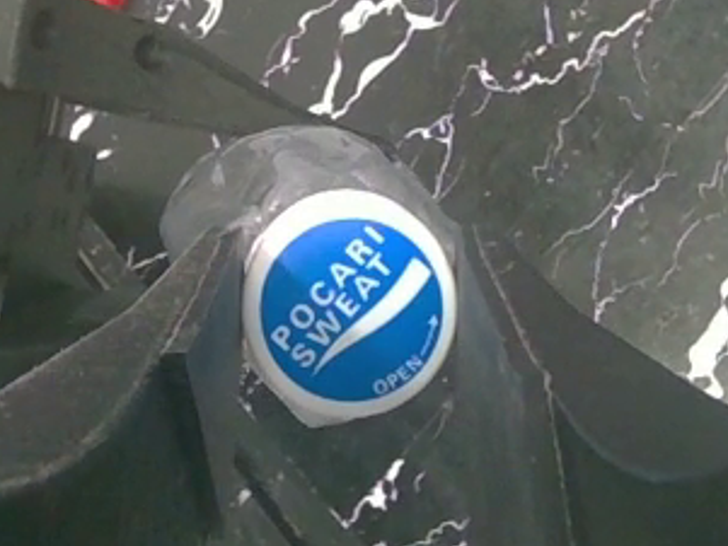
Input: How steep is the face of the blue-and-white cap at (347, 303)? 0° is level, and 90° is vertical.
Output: 34 degrees
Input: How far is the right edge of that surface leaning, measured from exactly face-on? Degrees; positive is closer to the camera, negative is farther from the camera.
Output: -2
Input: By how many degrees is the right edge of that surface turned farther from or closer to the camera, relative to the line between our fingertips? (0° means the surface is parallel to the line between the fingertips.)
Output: 2 degrees farther
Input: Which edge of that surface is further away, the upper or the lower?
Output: Lower
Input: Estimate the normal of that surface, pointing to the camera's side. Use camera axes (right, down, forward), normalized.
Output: x=0.05, y=0.25, z=-0.97
